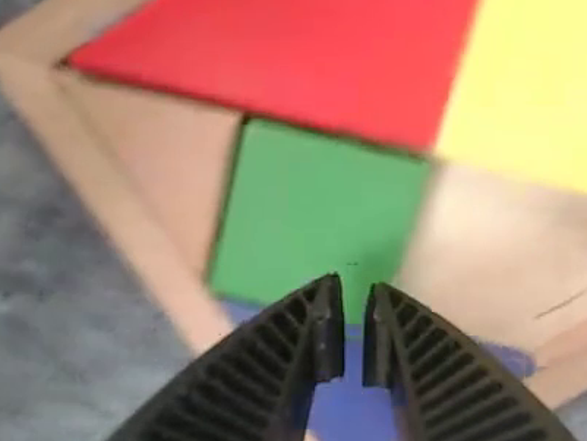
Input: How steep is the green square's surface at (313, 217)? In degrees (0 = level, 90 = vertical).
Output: 1°
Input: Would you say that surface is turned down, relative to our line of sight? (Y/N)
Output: Y
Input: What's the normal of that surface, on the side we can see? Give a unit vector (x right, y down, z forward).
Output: [-0.10, 0.32, -0.94]
